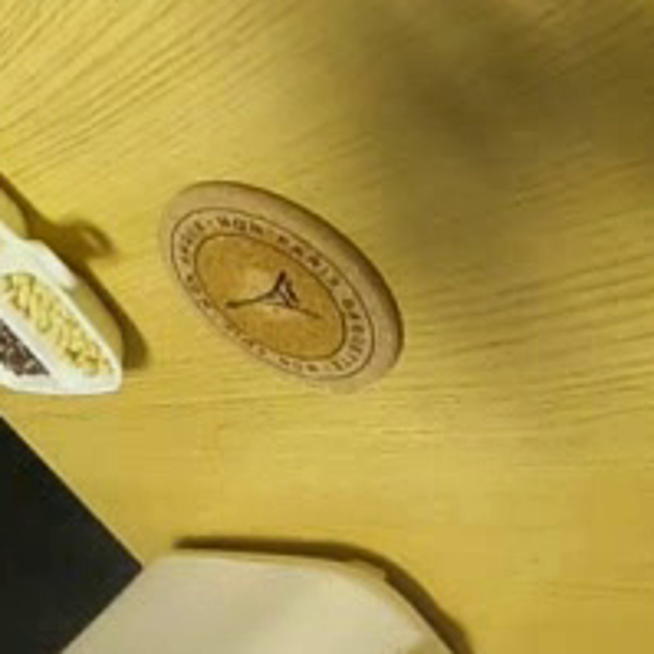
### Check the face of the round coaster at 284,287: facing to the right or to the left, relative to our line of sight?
Left

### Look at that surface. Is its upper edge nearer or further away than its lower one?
Nearer

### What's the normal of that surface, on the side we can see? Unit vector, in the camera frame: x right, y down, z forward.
[-0.49, 0.73, -0.47]

